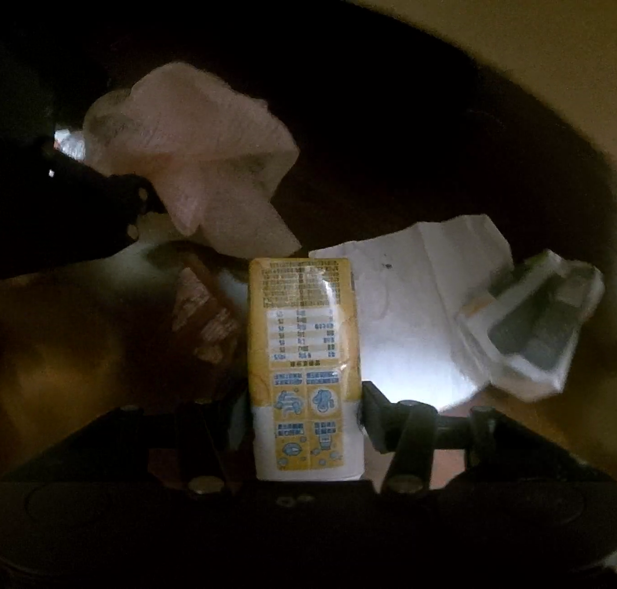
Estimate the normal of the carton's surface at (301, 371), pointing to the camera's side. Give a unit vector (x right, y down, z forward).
[0.06, -0.18, -0.98]
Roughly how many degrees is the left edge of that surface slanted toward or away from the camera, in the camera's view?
Toward the camera by 2°
